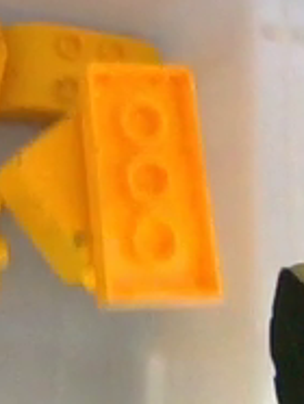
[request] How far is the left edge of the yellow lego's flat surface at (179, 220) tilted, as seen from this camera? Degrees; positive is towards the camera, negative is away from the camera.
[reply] 18
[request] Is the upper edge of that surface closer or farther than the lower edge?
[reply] farther
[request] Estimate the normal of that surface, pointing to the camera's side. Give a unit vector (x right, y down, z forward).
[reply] (0.27, -0.19, -0.94)
